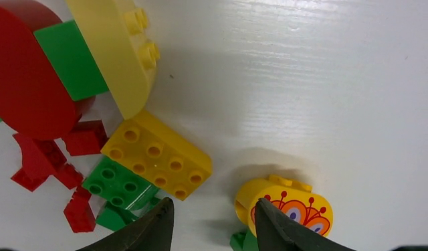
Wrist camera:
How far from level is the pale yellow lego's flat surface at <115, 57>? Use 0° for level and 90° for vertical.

2°

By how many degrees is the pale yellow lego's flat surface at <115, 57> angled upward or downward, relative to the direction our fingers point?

upward by 12°

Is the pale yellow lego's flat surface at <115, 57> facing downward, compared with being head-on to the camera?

yes

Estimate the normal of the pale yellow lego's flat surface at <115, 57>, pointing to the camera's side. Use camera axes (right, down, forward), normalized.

x=0.08, y=0.47, z=-0.88

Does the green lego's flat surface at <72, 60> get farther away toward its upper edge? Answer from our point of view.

no

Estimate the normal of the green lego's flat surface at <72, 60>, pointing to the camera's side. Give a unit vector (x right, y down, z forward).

x=0.10, y=0.44, z=-0.89

